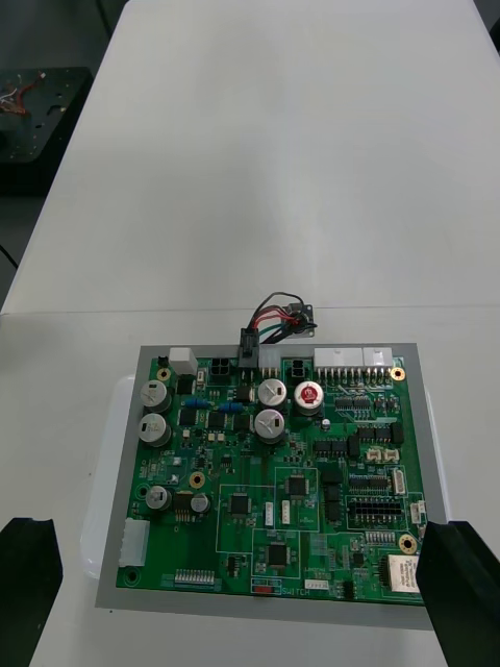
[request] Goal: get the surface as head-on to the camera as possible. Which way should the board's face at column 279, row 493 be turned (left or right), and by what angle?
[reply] Turn it right by 2°
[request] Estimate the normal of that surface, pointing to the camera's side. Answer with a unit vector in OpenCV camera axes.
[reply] [-0.10, -0.44, -0.89]
